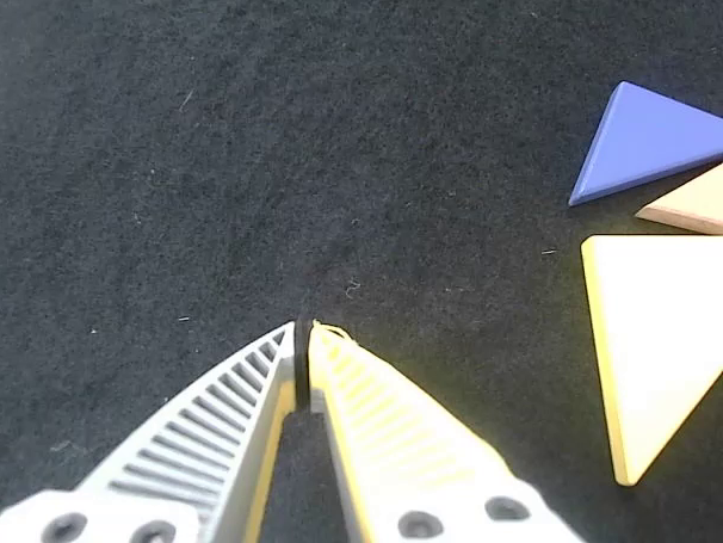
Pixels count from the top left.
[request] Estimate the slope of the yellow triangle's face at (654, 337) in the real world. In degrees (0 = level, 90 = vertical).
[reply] 3 degrees
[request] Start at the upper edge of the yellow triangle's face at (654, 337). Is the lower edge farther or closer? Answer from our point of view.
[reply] closer
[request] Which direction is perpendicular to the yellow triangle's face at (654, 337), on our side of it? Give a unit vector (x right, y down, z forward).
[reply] (0.00, -0.32, -0.95)
